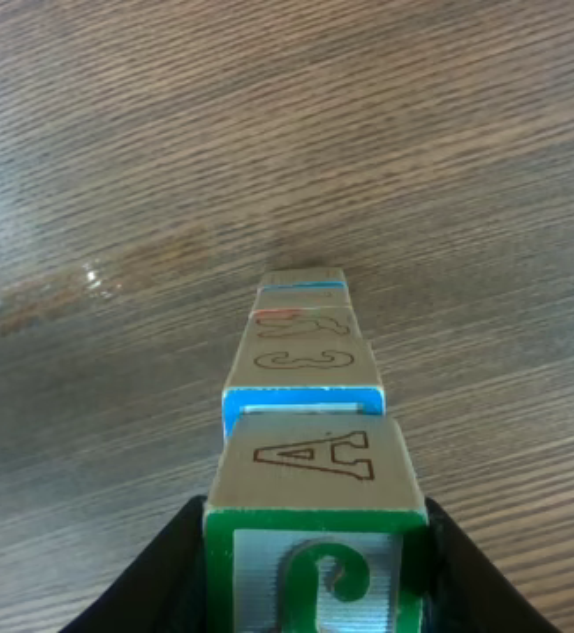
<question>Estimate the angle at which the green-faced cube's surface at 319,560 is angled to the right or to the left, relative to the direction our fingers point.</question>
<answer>Right by 1°.</answer>
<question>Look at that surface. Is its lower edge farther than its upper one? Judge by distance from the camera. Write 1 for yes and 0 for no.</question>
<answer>1</answer>
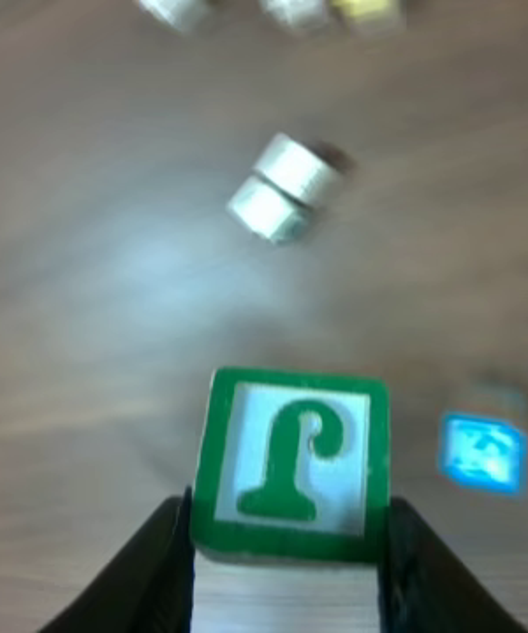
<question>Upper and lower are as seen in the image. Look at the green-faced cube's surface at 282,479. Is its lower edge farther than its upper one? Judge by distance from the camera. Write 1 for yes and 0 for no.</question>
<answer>0</answer>
